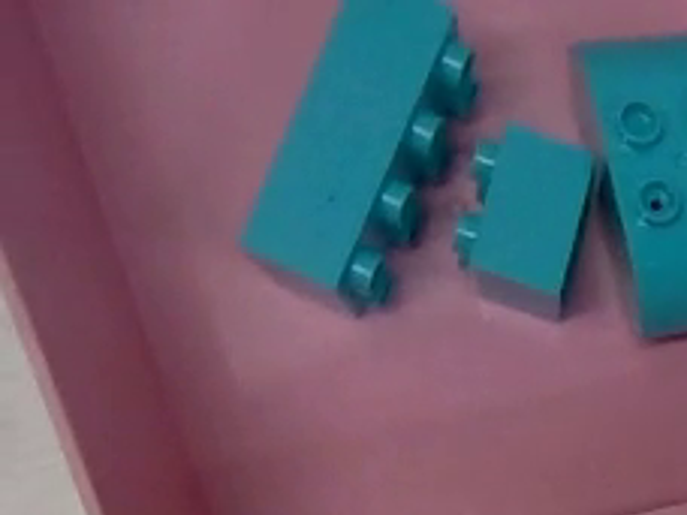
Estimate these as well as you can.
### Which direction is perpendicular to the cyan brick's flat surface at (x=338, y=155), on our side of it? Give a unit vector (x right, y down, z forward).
x=-0.15, y=-0.22, z=-0.97

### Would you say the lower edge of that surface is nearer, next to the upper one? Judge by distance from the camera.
Yep

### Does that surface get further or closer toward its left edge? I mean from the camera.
Further

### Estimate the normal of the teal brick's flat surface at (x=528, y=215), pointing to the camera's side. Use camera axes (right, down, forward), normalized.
x=-0.14, y=-0.21, z=-0.97

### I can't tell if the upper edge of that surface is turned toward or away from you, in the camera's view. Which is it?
Away

